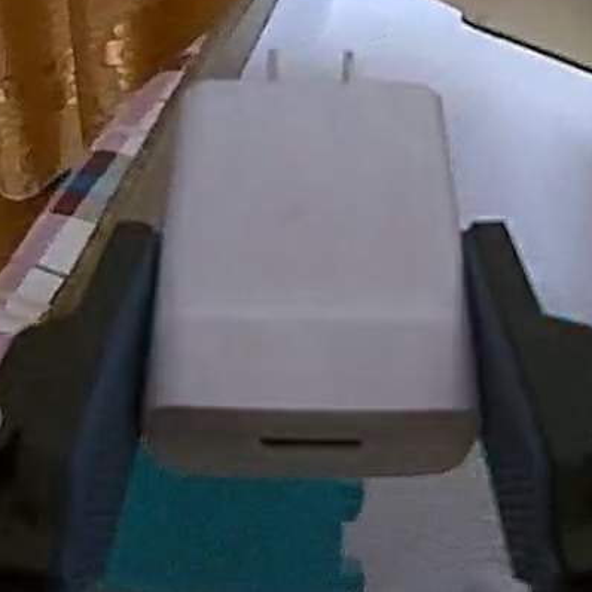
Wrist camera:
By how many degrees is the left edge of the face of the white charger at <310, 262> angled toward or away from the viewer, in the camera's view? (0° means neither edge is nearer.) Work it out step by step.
Normal (right, down, forward): (0.00, -0.47, -0.88)
Result: 1 degree toward
